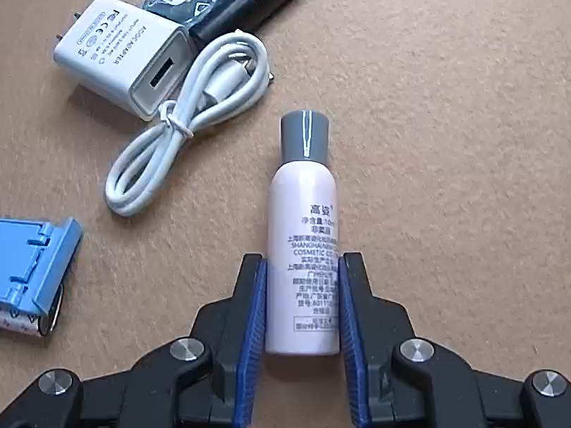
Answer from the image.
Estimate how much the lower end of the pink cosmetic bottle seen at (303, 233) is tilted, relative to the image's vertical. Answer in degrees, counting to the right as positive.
0

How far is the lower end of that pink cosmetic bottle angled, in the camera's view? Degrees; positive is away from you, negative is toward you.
-29

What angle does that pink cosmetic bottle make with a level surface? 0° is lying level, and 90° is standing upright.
14°

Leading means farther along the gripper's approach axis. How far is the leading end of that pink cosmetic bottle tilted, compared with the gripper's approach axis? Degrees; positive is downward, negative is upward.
-38

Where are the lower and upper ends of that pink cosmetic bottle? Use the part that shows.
(303, 356) and (303, 110)

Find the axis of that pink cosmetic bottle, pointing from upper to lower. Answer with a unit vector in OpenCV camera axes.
x=-0.02, y=0.87, z=-0.49

